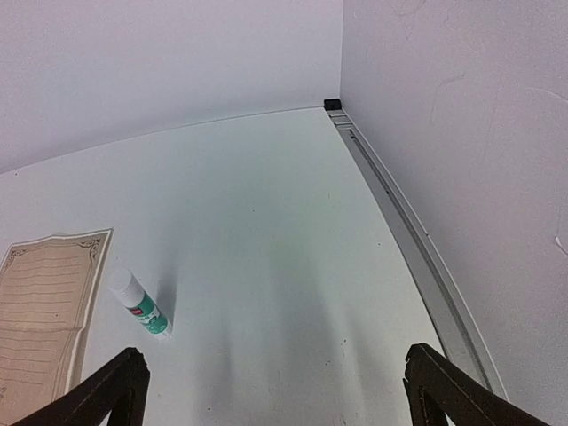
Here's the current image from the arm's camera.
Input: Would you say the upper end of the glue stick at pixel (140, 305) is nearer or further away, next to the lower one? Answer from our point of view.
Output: Nearer
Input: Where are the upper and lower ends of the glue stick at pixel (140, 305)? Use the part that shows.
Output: (112, 272) and (169, 335)
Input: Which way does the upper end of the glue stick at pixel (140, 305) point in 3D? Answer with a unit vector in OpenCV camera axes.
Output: (-0.08, -0.71, -0.70)
